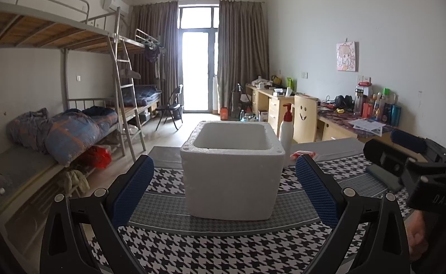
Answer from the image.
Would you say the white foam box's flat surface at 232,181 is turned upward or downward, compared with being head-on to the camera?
Downward
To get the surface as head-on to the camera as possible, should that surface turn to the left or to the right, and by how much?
Turn it to the right by 2 deg
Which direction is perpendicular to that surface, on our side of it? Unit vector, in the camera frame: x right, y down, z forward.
(-0.08, 0.38, -0.92)
